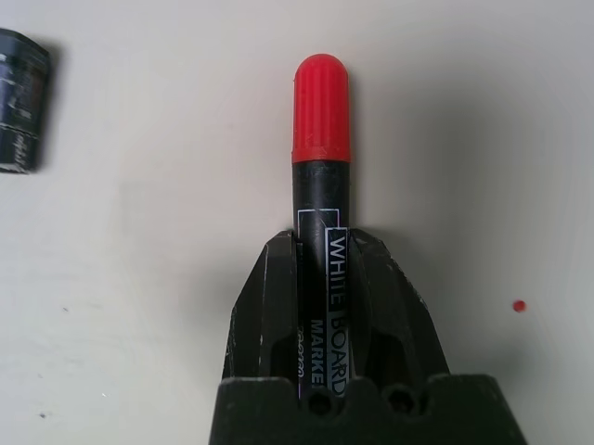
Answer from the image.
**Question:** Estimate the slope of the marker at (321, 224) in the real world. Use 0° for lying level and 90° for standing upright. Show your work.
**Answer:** Ends: upper (319, 54); lower (322, 396)
Axis, lower to upper (right, down, forward): x=-0.01, y=-1.00, z=0.01
Up: x=0.03, y=0.01, z=-1.00
Result: 1°

